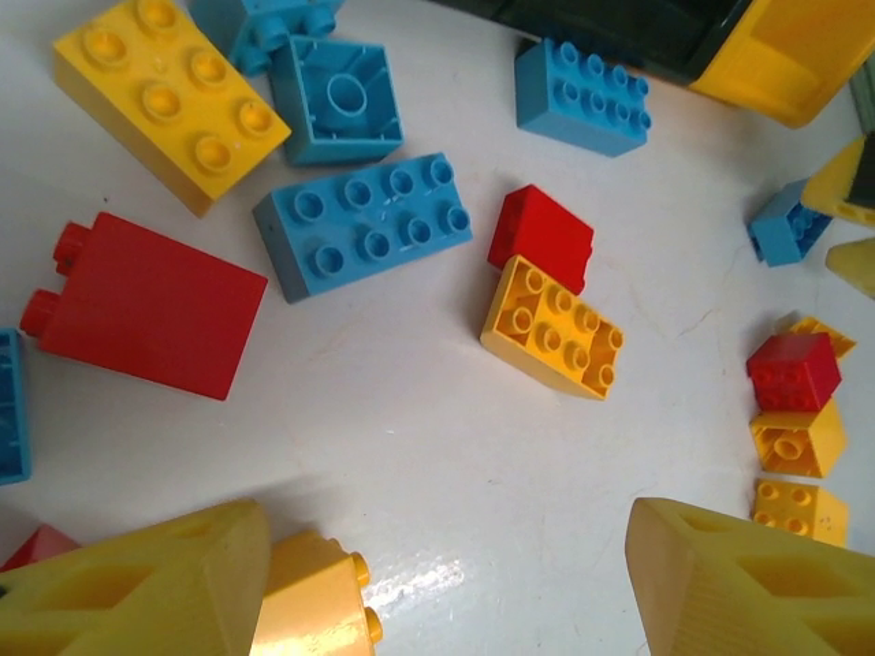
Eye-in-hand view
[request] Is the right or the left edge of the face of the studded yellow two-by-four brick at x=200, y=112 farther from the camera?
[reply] Right.
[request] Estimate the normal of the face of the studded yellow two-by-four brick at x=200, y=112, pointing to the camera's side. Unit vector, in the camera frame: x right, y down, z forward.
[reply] (0.54, -0.05, -0.84)
